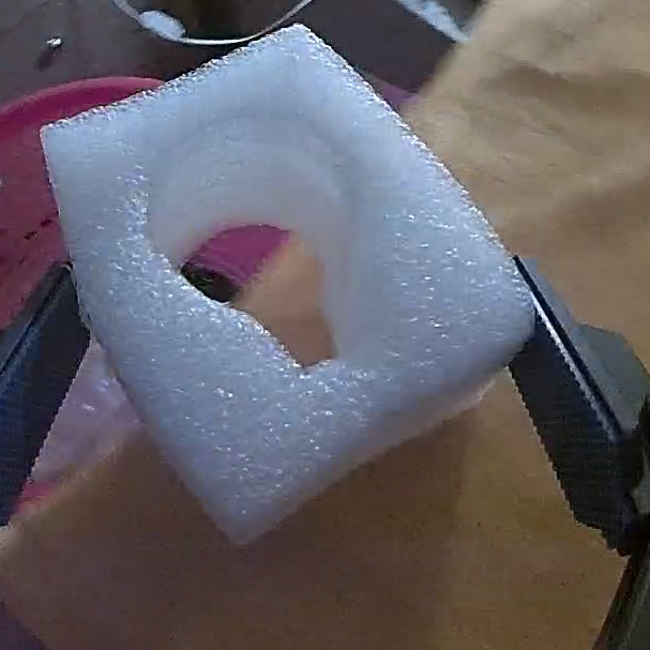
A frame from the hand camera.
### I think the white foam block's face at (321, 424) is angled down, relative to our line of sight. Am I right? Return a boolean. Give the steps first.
Normal (right, down, forward): (0.00, -0.36, -0.93)
Result: false

